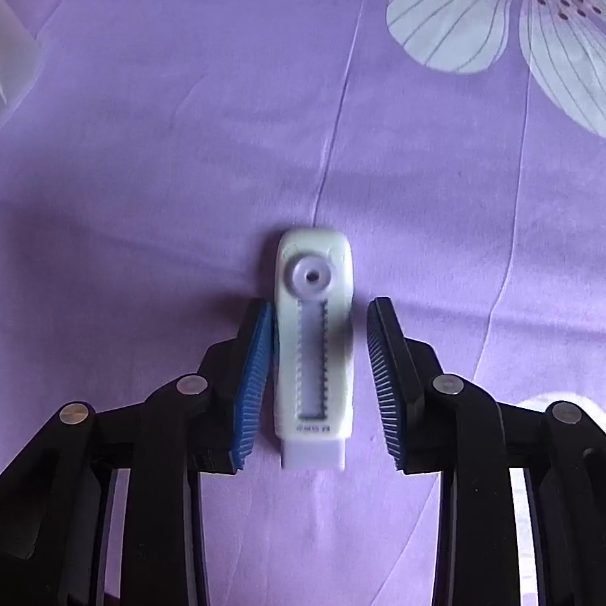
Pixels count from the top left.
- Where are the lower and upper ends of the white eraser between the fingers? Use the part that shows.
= column 316, row 470 and column 313, row 228
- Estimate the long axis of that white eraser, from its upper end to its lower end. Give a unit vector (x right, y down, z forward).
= [0.01, 1.00, 0.02]
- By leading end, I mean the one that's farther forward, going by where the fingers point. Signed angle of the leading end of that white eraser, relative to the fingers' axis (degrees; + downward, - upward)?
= -63
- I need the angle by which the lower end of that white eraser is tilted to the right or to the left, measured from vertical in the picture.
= right by 1°
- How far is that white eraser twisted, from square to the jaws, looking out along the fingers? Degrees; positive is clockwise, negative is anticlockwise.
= -1
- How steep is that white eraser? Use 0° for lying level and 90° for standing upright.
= 7°
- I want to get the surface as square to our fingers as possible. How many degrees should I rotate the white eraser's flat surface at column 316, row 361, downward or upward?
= turn it down by 28°
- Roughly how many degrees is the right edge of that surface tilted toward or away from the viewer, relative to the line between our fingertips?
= toward by 2°
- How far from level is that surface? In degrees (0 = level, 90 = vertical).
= 6°
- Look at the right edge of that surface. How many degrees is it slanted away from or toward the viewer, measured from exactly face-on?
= toward by 2°
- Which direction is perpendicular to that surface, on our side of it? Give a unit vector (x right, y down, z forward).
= [-0.07, 0.01, -1.00]
